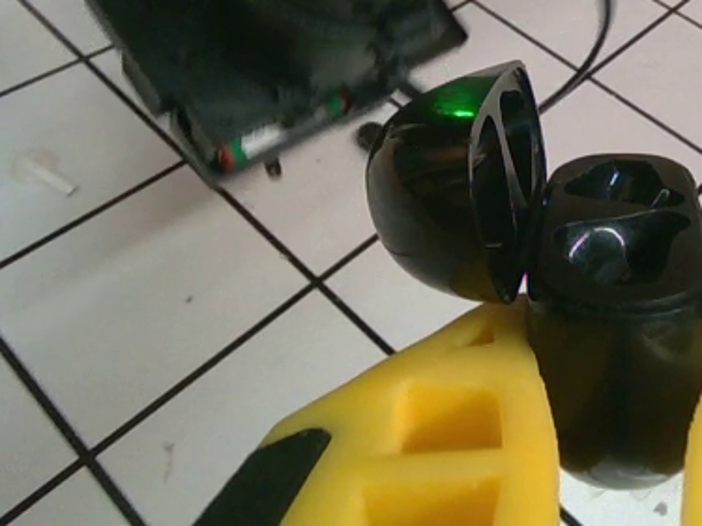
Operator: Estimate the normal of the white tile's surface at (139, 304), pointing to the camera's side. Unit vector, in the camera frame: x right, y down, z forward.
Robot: x=-0.08, y=-0.54, z=-0.84
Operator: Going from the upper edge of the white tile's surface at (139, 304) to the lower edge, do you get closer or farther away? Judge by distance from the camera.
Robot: Closer
